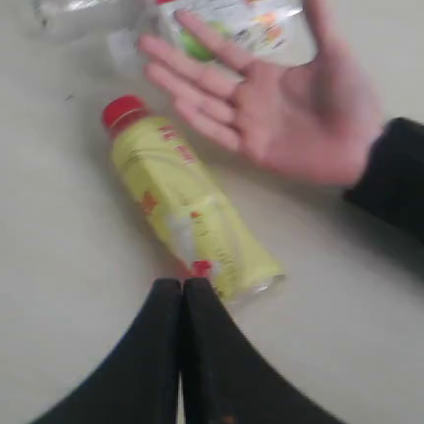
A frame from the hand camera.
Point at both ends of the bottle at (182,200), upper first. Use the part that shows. (111,103) and (255,299)
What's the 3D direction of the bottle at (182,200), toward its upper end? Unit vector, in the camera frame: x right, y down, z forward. x=-0.56, y=-0.74, z=0.36
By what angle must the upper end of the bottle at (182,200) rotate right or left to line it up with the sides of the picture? Turn it 36° right.
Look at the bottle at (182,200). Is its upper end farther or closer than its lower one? Farther.
